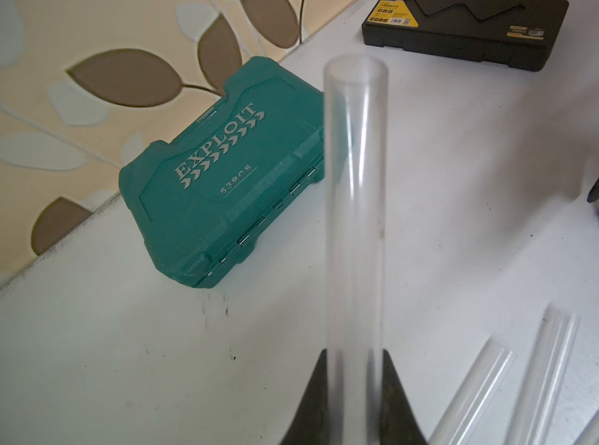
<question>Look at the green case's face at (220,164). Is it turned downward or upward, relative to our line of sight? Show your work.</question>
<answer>Normal (right, down, forward): [-0.39, -0.40, -0.83]
Result: Up</answer>
